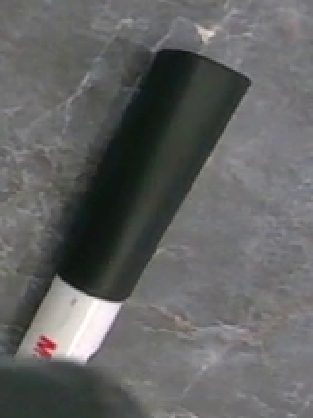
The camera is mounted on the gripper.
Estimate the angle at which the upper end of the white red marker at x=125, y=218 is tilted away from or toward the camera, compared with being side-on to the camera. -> 9 degrees toward.
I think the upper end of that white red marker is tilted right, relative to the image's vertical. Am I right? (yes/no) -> Yes.
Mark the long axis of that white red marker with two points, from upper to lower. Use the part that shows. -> x=208, y=57 and x=46, y=369
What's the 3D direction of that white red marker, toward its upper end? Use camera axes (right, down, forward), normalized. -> [0.40, -0.91, -0.14]
